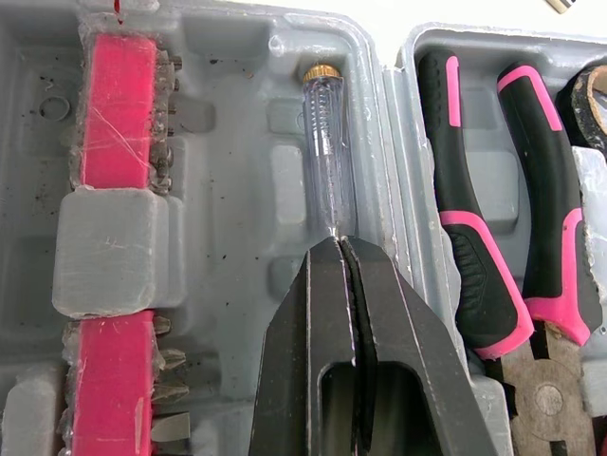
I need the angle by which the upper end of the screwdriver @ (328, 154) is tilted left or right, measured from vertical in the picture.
Left by 4 degrees.

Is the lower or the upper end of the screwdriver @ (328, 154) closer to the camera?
Lower.

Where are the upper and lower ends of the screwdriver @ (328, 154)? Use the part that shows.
(321, 64) and (335, 237)

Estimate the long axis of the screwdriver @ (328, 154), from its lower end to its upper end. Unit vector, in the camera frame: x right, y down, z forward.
x=-0.06, y=-0.98, z=0.16

